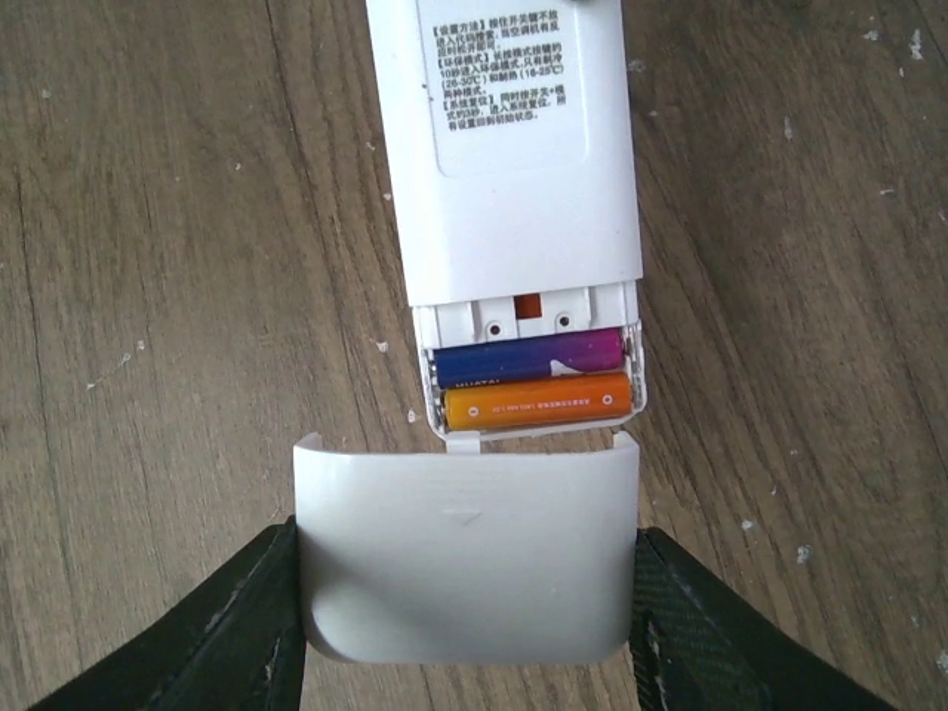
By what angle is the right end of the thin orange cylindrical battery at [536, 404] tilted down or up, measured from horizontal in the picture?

up by 6 deg

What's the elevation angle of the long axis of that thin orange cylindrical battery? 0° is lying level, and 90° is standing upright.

3 deg

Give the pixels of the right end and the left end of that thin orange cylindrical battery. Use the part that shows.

[631, 393] and [444, 413]

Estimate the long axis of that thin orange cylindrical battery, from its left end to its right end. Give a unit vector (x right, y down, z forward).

(0.99, -0.12, -0.08)

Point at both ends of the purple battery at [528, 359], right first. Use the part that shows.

[623, 346] and [435, 372]

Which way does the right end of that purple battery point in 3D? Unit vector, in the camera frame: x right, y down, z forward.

(0.99, -0.14, -0.04)

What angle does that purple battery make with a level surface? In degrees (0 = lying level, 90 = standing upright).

0 deg

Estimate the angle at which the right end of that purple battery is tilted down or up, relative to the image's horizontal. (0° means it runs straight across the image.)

up by 8 deg

